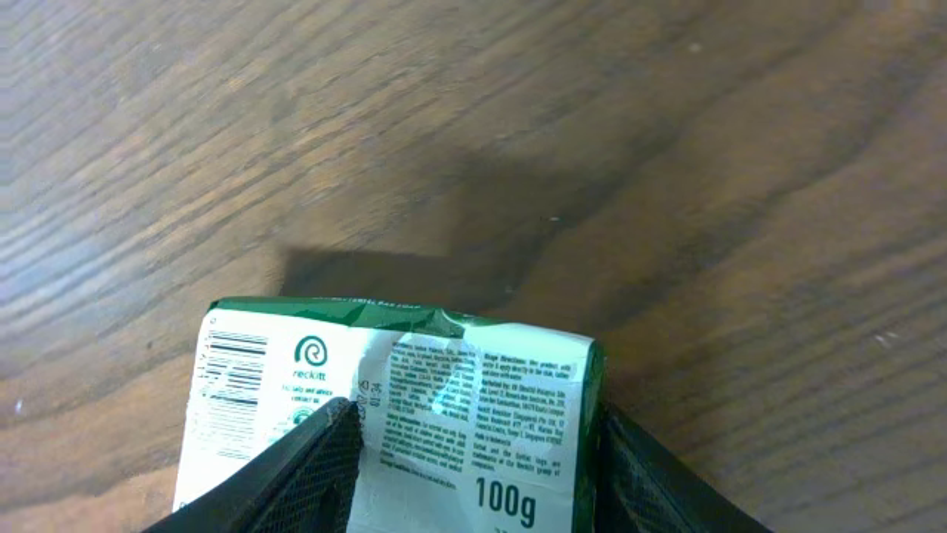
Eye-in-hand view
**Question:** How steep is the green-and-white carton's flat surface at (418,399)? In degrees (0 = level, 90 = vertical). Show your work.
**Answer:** Normal (right, down, forward): x=-0.32, y=-0.10, z=-0.94
Up: x=-0.26, y=-0.11, z=-0.96
Result: 4 degrees

